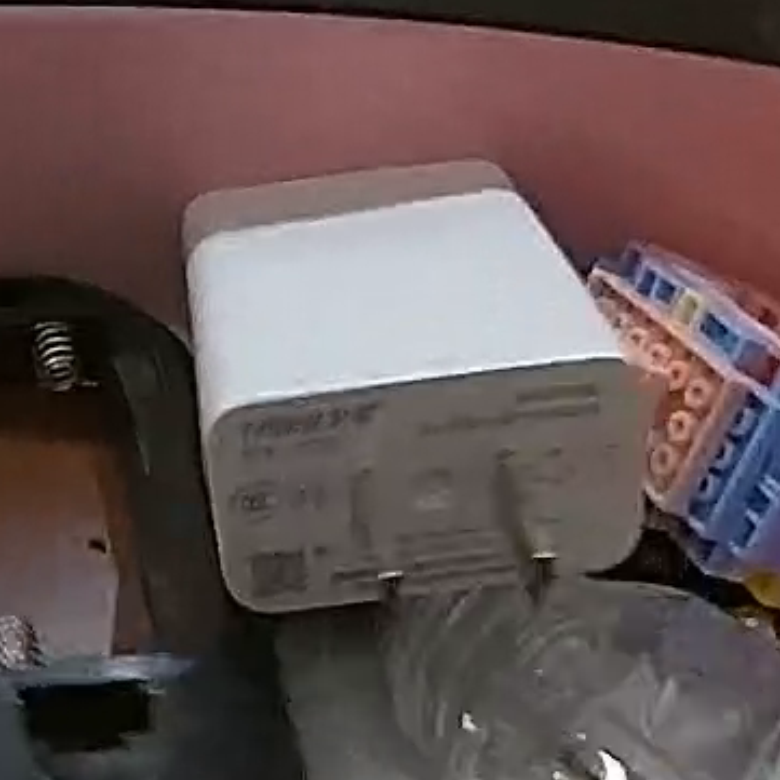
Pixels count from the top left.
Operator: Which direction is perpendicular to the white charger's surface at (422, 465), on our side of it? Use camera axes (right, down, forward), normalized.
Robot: [0.23, 0.42, -0.88]
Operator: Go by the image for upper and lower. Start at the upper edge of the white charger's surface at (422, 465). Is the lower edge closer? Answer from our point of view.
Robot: no
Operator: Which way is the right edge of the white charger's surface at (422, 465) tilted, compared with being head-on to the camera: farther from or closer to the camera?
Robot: farther from the camera
